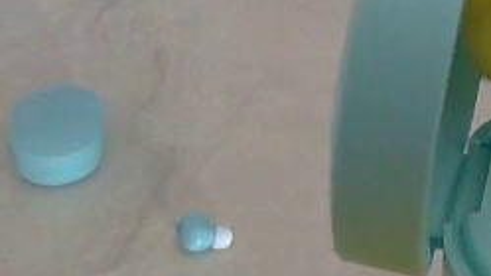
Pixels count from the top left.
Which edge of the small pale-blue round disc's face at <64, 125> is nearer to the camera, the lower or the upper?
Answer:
lower
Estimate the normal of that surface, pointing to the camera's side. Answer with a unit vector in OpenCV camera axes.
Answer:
[0.05, -0.71, -0.70]
